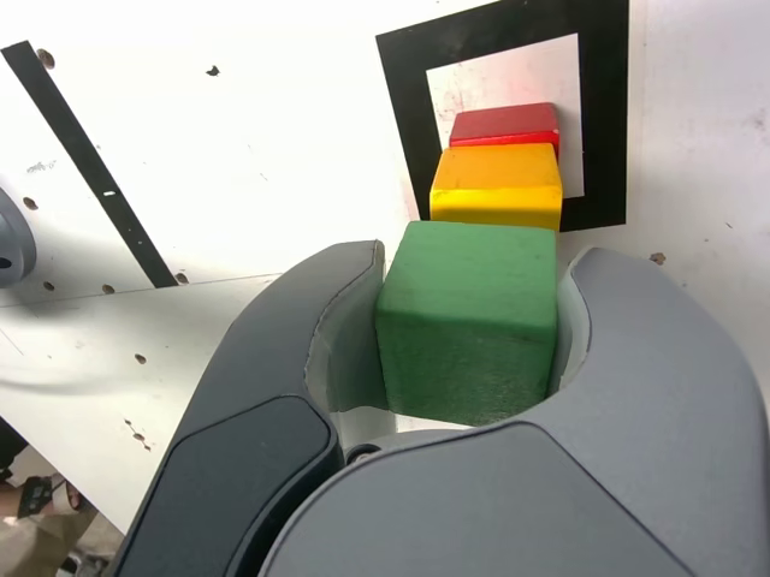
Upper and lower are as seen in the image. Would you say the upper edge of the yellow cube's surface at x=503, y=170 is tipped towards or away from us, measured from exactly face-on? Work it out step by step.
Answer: Normal (right, down, forward): [-0.13, -0.80, -0.58]
Result: Away from us.
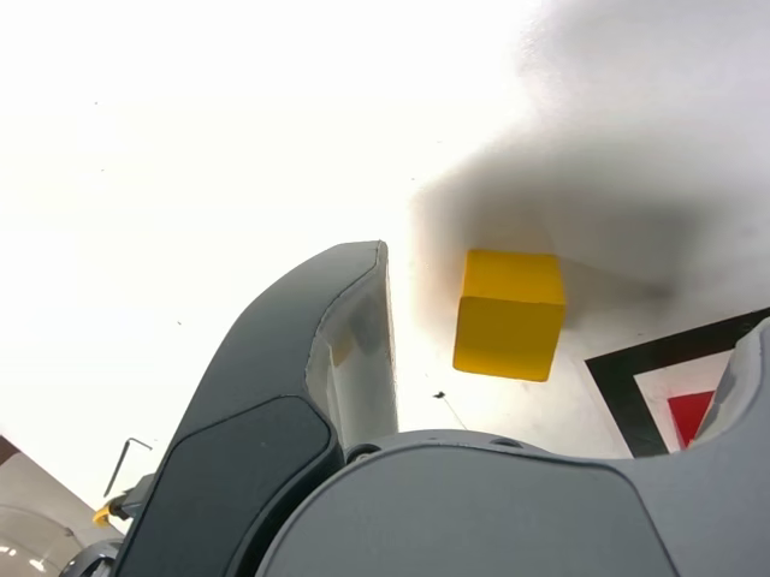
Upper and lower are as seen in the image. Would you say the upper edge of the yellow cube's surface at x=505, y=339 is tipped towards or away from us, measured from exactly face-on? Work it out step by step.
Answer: Normal (right, down, forward): [-0.20, 0.51, -0.84]
Result: Towards us.
